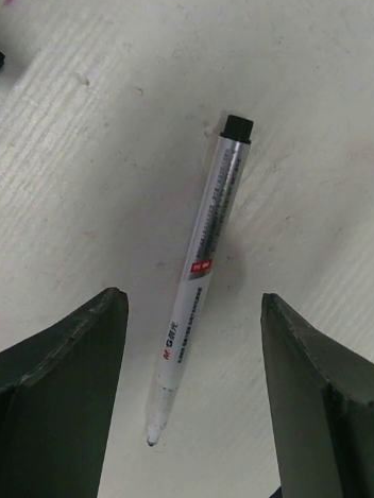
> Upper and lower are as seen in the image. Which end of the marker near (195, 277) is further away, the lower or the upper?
Lower.
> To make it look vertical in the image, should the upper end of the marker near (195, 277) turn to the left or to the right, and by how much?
Turn it left by 16 deg.
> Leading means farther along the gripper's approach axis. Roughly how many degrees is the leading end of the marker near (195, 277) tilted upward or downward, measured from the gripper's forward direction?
Up by 56 deg.
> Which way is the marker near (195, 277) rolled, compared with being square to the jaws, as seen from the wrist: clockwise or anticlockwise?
Clockwise.
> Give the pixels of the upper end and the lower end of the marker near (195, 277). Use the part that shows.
(240, 116) and (148, 445)
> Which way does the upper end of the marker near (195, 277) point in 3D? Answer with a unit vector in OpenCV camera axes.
x=0.25, y=-0.92, z=-0.29
